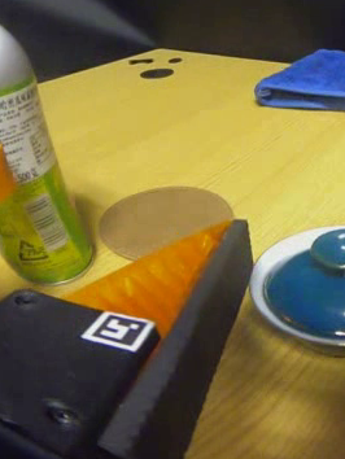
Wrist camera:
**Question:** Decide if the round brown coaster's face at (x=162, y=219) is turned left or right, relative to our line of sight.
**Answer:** left

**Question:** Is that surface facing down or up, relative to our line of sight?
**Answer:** up

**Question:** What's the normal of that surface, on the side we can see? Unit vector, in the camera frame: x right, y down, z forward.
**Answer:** x=-0.19, y=-0.77, z=-0.61

